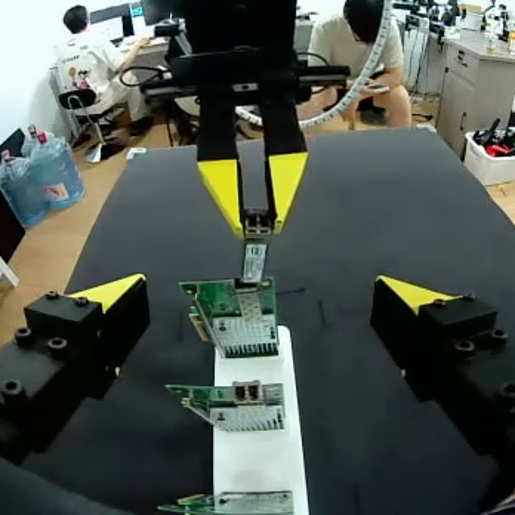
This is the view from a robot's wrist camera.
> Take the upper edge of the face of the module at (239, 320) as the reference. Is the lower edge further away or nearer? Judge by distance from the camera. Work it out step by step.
Normal (right, down, forward): x=0.06, y=0.76, z=-0.64
Result: Further away
